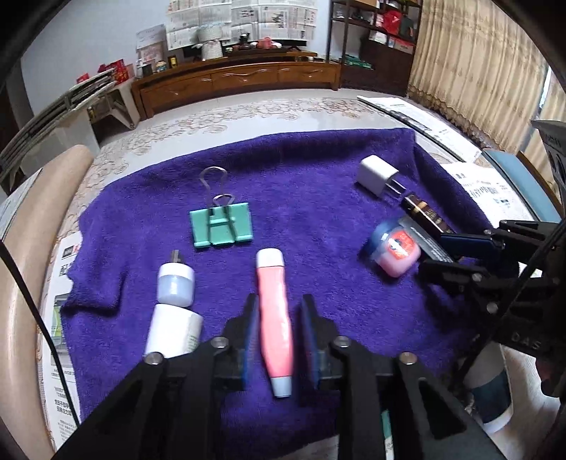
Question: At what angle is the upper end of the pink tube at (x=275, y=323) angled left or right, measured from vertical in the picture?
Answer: left by 5°

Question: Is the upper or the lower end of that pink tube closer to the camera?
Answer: the lower end

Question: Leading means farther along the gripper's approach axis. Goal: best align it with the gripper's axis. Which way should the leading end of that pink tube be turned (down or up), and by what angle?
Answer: turn it down by 43°

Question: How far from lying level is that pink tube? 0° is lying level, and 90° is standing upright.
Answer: 3°

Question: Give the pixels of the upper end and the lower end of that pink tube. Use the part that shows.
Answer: (x=269, y=248) and (x=282, y=397)

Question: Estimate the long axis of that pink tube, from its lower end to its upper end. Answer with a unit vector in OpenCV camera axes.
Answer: [-0.10, -0.80, 0.58]

